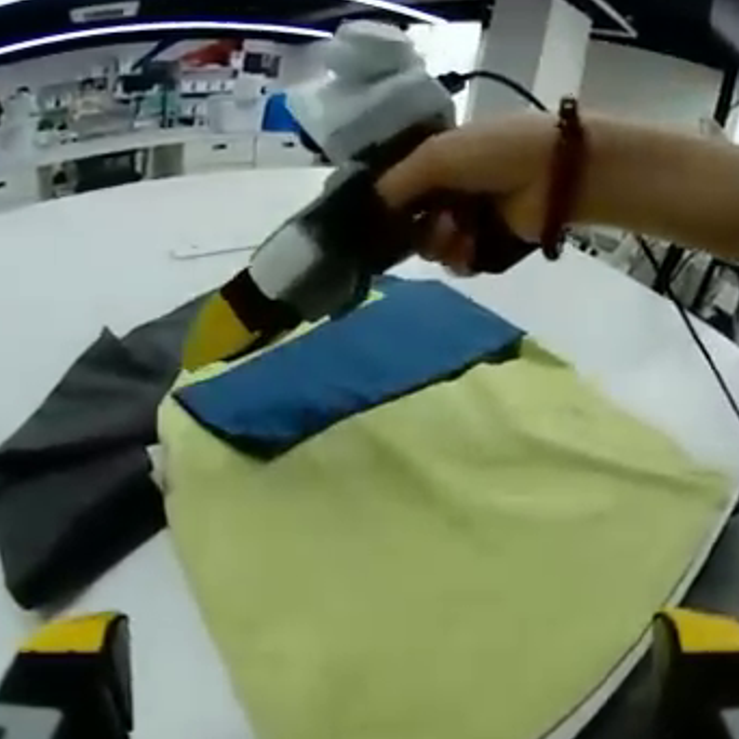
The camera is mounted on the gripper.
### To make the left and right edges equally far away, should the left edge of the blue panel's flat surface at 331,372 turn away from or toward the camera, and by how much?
Turn it away from the camera by 8 degrees

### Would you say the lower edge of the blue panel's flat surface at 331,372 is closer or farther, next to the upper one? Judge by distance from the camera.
Closer

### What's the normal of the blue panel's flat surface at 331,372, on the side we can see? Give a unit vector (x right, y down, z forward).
x=0.12, y=-0.83, z=-0.54

